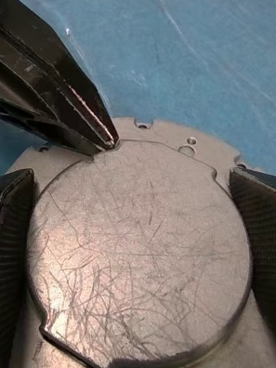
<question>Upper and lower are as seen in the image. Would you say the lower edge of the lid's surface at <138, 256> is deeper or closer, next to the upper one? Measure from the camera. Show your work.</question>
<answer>Normal (right, down, forward): (0.07, -0.58, -0.81)
Result: Closer.</answer>
